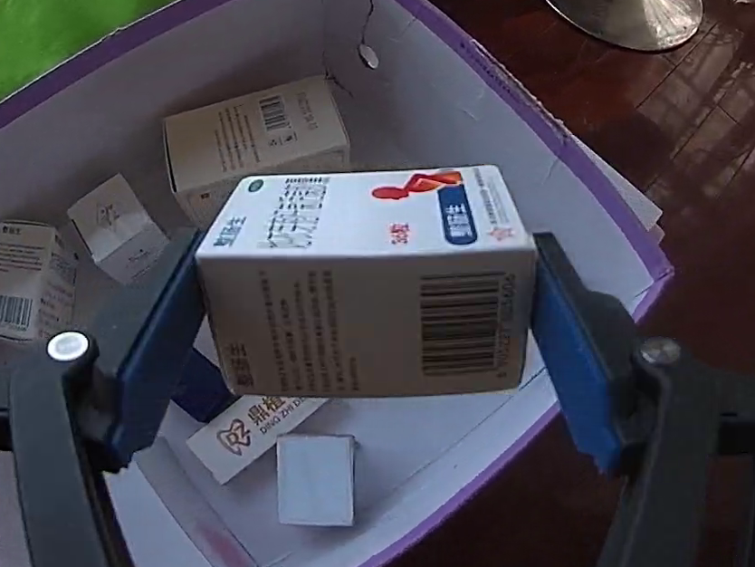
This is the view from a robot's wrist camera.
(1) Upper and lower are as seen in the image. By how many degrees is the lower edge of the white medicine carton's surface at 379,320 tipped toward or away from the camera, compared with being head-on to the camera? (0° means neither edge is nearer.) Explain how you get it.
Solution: Normal (right, down, forward): x=-0.02, y=0.55, z=-0.83
Result: 37 degrees away.
